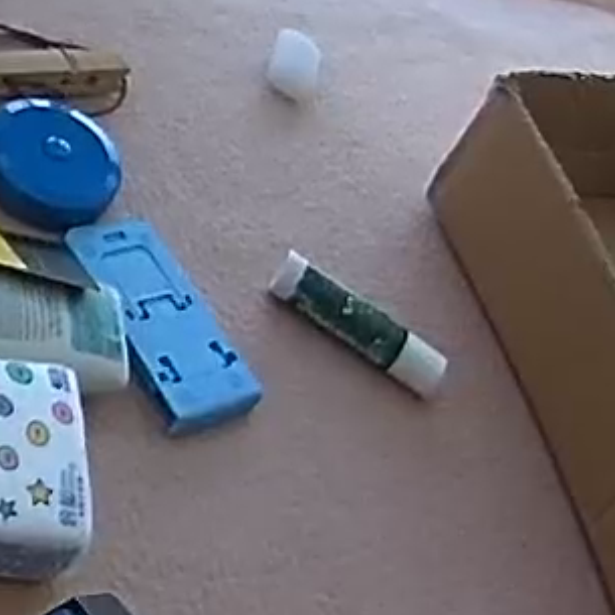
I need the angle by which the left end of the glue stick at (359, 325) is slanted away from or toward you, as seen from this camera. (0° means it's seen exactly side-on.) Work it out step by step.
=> Ends: left (276, 270); right (441, 382)
Axis, right to left (right, down, forward): [-0.84, -0.51, -0.18]
Result: toward by 13°
